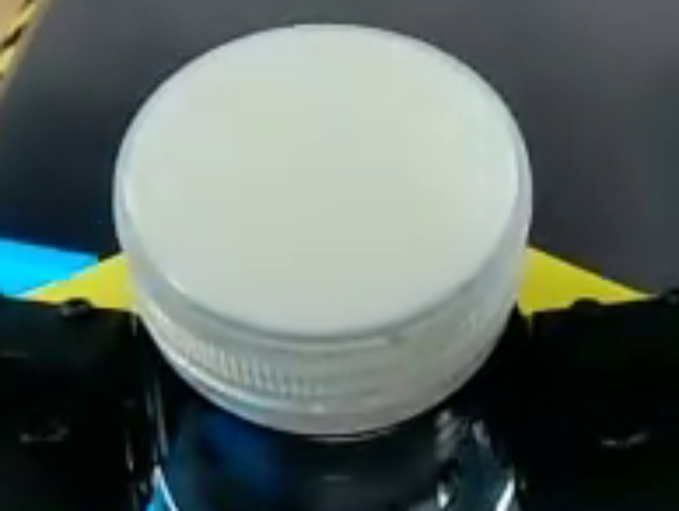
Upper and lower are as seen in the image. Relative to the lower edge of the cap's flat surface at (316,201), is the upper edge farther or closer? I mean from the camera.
farther

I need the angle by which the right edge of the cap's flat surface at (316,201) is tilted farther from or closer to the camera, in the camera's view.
closer to the camera by 3°

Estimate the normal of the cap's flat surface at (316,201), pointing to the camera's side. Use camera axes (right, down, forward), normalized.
[-0.03, -0.40, -0.92]

